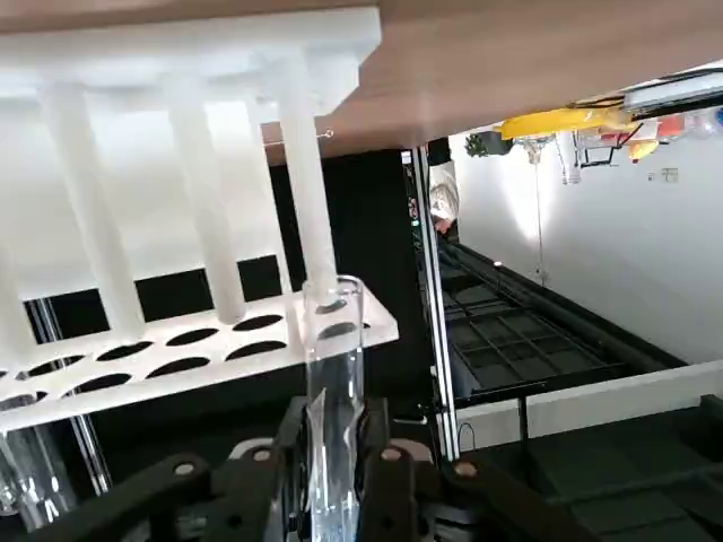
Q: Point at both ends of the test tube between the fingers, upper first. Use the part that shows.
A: [335, 275] and [330, 541]
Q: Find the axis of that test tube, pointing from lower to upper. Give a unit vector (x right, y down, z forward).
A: x=0.03, y=-0.99, z=-0.11
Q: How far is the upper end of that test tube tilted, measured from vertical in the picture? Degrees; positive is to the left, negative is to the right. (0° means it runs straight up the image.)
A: -1
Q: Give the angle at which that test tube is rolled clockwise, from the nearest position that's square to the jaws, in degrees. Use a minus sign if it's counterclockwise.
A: 2
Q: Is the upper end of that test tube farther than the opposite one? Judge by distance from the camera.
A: no
